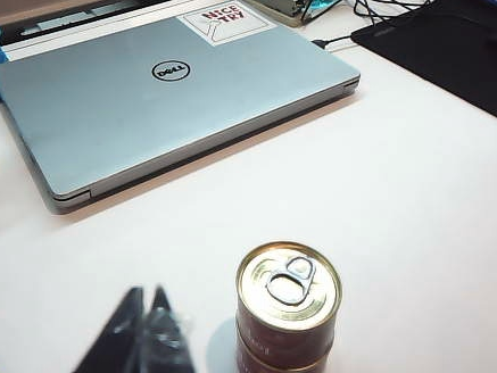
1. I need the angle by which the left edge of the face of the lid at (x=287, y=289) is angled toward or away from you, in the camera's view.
toward by 5°
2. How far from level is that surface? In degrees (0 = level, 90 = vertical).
1°
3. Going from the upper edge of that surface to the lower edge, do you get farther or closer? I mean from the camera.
closer
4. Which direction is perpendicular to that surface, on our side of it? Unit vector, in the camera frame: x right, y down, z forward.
[0.01, -0.70, -0.71]
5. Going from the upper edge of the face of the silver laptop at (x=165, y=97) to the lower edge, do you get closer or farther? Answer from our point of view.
closer
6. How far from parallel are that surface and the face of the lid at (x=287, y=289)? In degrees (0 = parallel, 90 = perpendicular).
2°
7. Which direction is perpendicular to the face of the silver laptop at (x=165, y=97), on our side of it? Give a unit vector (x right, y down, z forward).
[0.04, -0.70, -0.71]
